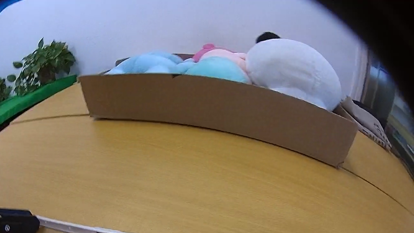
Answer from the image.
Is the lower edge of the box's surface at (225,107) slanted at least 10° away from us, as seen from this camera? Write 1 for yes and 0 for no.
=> 1
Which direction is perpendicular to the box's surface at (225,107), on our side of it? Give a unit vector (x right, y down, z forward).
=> x=-0.20, y=0.43, z=-0.88
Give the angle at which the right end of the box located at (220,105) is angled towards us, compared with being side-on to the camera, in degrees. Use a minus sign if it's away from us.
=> 7
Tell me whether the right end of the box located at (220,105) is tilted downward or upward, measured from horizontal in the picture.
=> Downward
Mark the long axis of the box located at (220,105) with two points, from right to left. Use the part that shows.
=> (350,155) and (79,97)
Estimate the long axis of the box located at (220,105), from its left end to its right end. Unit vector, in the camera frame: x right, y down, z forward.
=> x=0.98, y=0.17, z=-0.13
